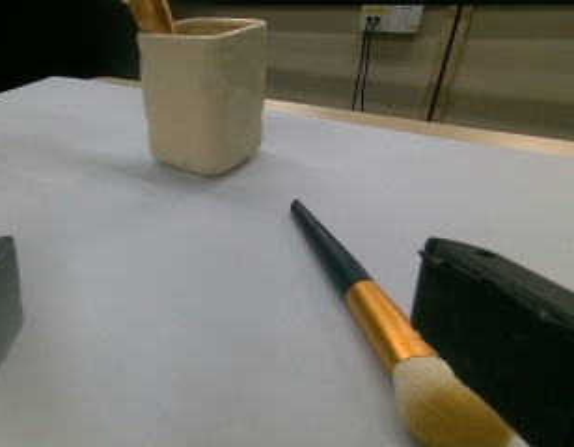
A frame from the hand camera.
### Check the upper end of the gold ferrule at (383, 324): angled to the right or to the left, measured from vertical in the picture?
left

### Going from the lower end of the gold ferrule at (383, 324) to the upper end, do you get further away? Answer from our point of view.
yep

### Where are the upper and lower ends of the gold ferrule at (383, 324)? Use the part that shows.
(354, 286) and (415, 366)

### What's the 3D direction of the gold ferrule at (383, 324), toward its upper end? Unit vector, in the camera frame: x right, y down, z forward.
[-0.34, -0.50, 0.80]

